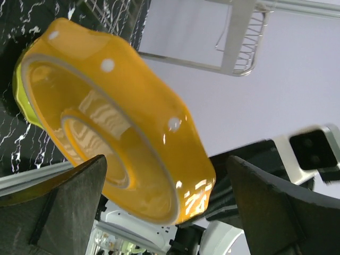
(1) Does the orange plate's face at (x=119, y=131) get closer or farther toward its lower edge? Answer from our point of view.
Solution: farther
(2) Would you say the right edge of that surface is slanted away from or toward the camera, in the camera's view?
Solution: toward
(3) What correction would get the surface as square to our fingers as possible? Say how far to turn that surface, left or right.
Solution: turn it right by 36°
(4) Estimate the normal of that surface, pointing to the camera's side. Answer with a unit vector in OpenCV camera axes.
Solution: (-0.58, 0.52, -0.62)
